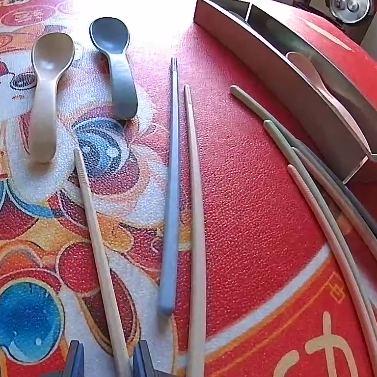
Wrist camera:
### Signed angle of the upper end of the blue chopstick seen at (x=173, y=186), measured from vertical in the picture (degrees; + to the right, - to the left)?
2

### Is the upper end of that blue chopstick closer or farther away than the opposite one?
farther away

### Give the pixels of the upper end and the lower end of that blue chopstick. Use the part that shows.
(x=173, y=57) and (x=164, y=315)

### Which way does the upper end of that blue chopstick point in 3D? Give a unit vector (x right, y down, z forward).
(0.01, -0.78, 0.62)

